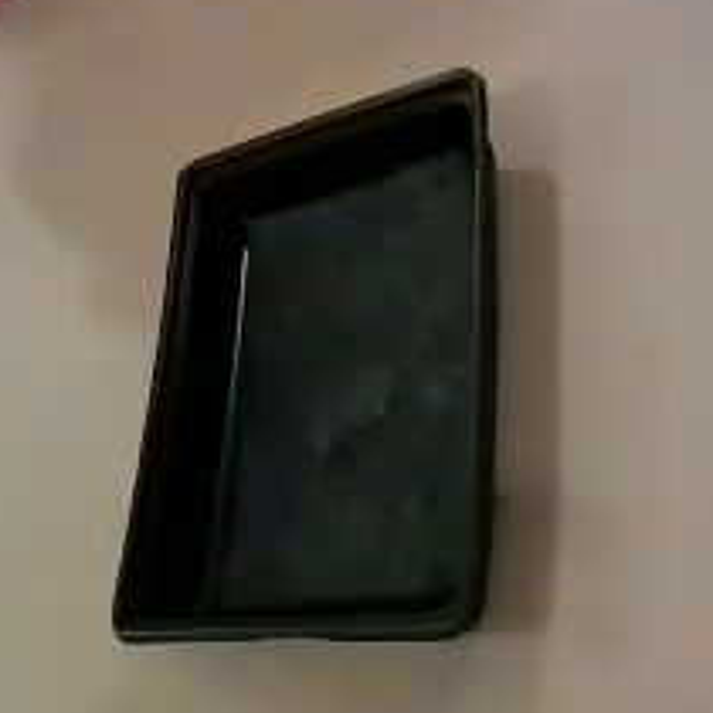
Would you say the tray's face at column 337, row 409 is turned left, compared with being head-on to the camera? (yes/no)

Yes

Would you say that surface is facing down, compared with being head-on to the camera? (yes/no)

No

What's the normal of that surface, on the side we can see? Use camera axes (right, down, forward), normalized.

(-0.54, -0.45, -0.71)

